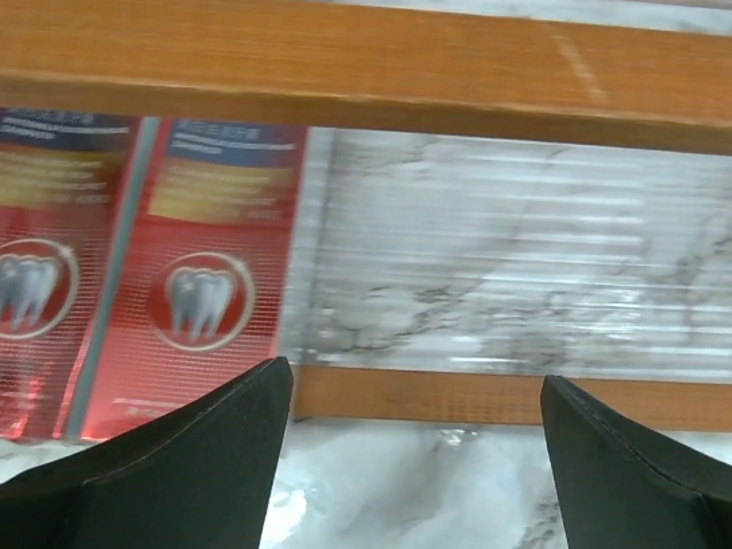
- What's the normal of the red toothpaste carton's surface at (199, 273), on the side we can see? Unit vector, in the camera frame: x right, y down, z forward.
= [-0.05, -0.33, -0.94]
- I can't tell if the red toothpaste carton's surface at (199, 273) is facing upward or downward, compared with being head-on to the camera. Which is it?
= Up
